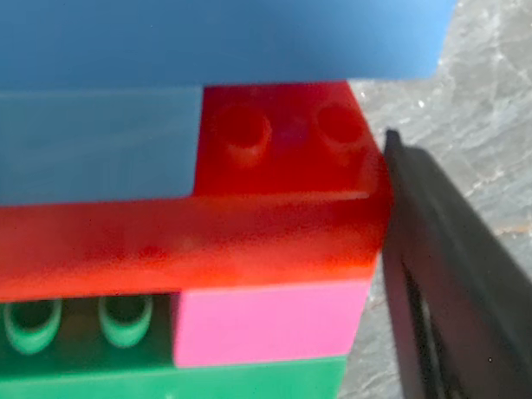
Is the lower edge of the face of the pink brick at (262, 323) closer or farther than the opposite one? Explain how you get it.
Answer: Normal (right, down, forward): x=0.24, y=0.73, z=-0.64
Result: farther
